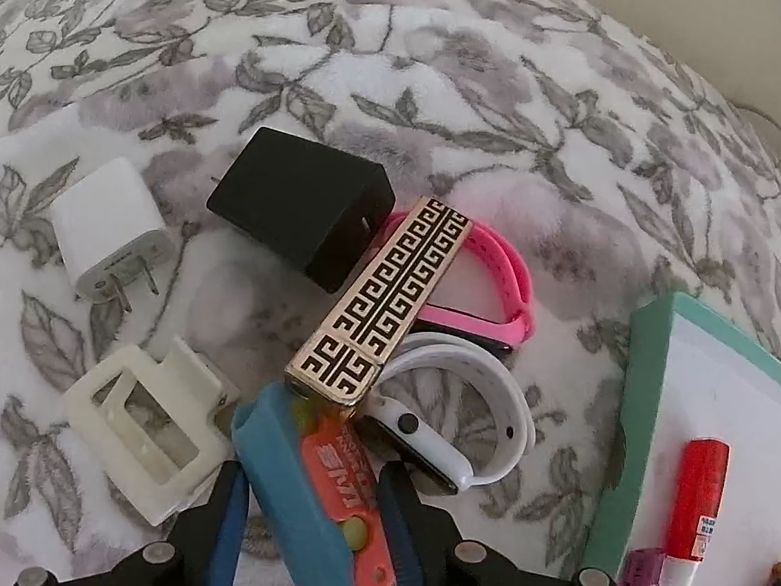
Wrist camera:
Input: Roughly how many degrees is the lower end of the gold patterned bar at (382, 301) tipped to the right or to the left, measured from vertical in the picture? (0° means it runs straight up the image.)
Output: 34° to the left
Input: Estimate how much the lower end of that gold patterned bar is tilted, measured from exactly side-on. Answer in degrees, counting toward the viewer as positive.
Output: 32
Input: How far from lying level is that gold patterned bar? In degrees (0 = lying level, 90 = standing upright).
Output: 9°
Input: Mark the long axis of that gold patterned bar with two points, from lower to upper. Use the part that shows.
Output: (315, 399) and (448, 203)
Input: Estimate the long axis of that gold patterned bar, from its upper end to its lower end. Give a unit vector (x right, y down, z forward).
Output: x=-0.48, y=0.71, z=-0.51
